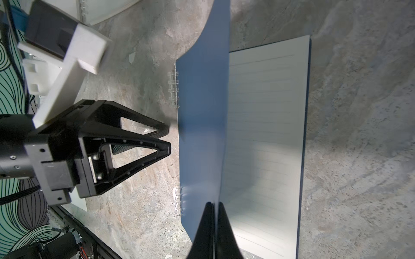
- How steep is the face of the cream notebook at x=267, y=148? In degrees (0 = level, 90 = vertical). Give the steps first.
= Normal (right, down, forward): [-0.47, 0.13, -0.87]
Up: [-0.48, 0.13, -0.87]
Result: 0 degrees.
